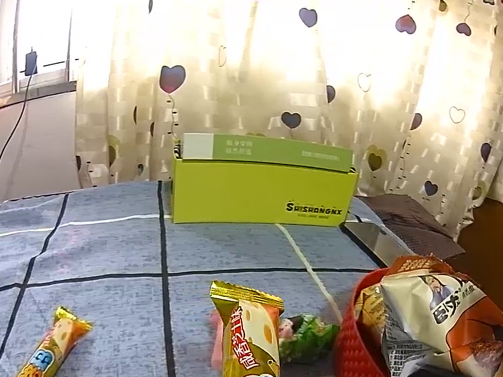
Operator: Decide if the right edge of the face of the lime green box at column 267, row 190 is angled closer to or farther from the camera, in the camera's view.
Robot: farther
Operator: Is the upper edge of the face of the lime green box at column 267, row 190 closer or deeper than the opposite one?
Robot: closer
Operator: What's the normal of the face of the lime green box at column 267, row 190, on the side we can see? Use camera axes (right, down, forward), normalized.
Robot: [0.23, 0.36, -0.90]
